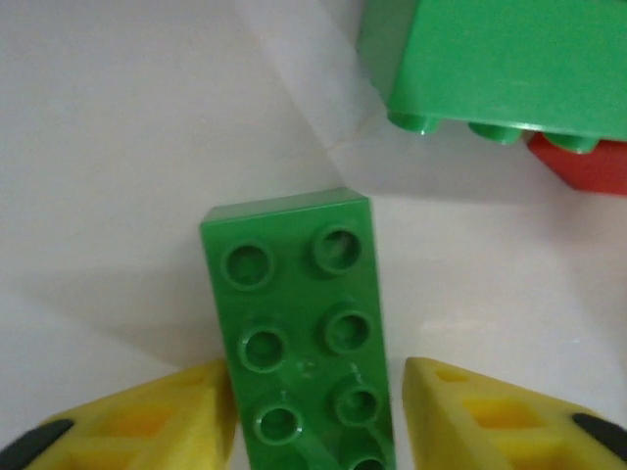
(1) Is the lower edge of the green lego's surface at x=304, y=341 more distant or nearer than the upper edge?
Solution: More distant
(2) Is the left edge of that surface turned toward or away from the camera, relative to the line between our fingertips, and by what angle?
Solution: 7 degrees toward the camera
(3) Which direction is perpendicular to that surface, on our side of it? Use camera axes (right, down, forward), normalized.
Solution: x=0.11, y=0.23, z=-0.97
